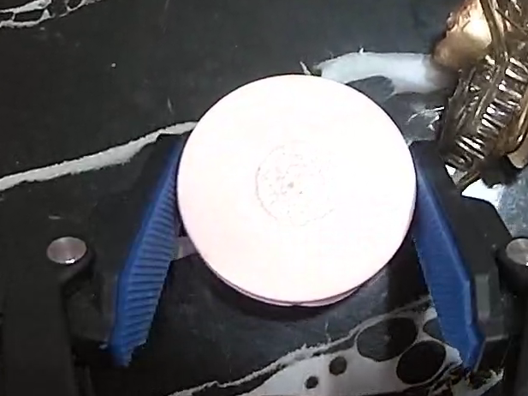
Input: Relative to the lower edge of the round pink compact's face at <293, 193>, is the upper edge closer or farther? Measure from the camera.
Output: farther
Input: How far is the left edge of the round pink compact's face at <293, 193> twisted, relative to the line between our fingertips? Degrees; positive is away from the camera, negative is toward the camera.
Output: -1
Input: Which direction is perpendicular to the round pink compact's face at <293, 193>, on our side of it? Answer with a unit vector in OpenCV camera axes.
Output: x=-0.01, y=-0.23, z=-0.97
